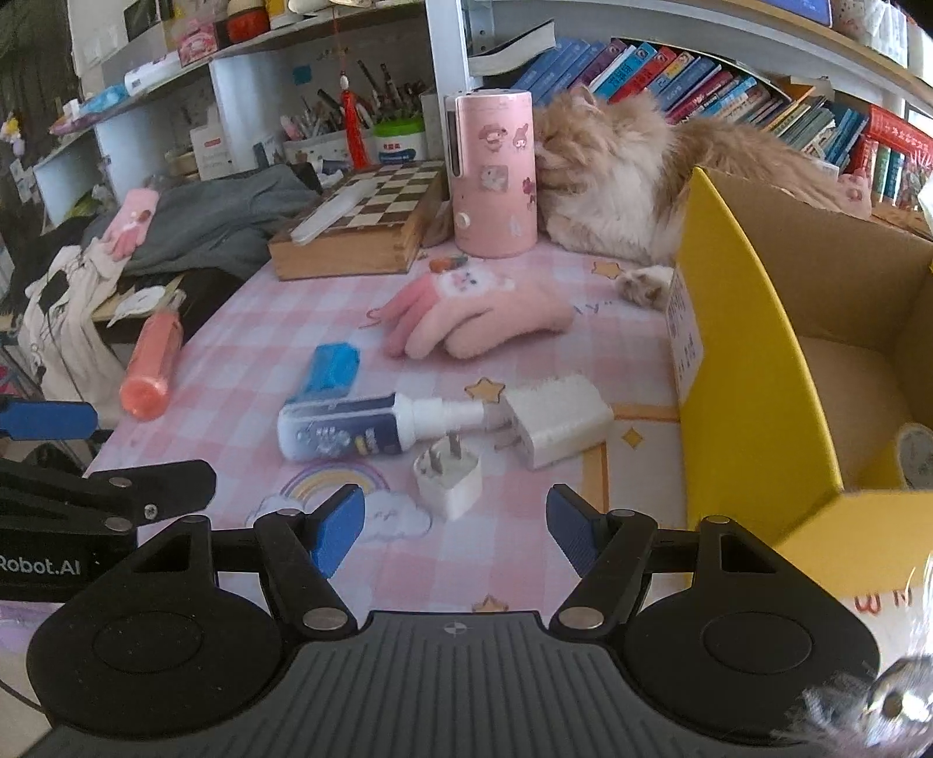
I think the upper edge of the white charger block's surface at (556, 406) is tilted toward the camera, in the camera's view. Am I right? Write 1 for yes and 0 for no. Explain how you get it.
Normal (right, down, forward): x=-0.02, y=-0.71, z=-0.71
Result: 0
